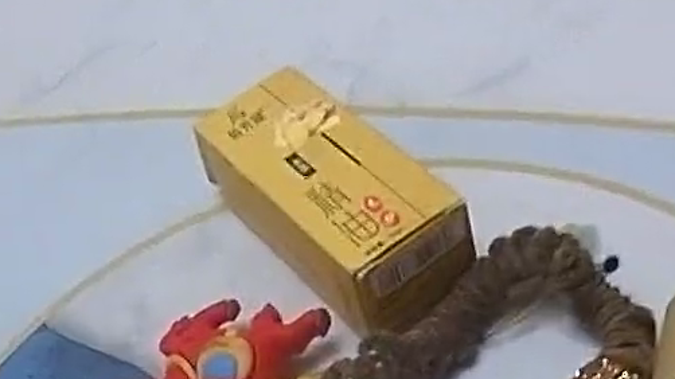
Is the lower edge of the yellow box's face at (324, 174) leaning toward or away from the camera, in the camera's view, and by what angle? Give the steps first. Normal (right, down, forward): x=-0.23, y=-0.67, z=-0.70
Result: toward by 45 degrees
